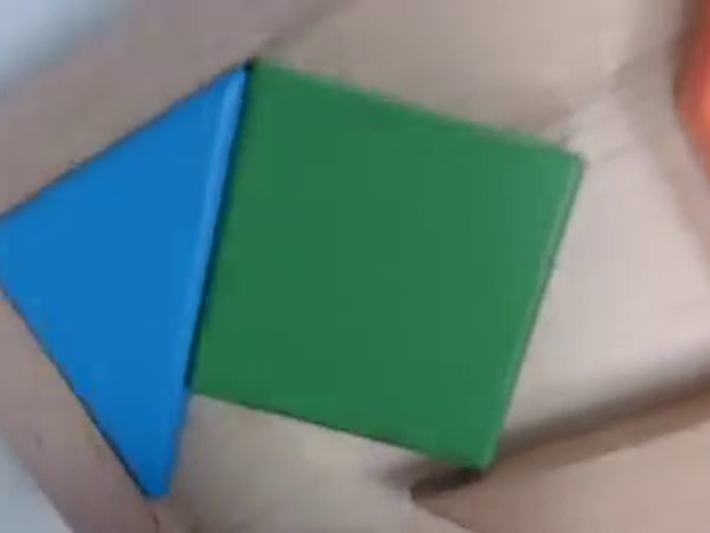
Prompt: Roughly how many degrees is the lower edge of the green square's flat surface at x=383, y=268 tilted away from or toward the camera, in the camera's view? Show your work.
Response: Normal (right, down, forward): (-0.06, 0.11, -0.99)
Result: 6° away

